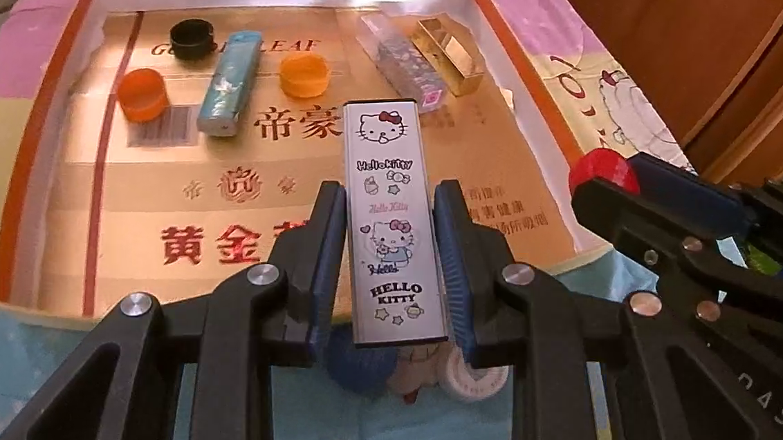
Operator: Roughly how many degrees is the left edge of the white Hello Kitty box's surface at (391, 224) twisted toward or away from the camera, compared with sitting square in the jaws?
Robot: toward by 3 degrees
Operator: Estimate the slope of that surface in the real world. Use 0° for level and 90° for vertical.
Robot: 13 degrees
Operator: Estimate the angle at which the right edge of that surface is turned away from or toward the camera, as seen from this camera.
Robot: away by 4 degrees
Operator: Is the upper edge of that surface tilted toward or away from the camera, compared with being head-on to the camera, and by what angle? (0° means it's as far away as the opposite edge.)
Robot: away by 17 degrees
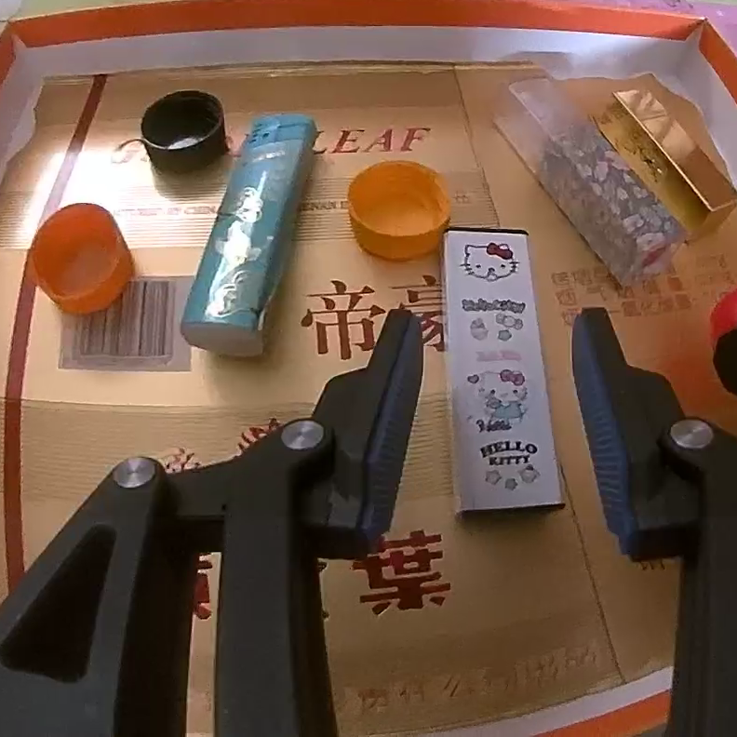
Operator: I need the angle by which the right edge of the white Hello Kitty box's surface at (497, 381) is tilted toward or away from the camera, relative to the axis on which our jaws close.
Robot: away by 11 degrees
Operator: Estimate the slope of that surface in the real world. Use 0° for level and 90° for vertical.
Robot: 4 degrees
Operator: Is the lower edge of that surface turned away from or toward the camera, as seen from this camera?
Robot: toward
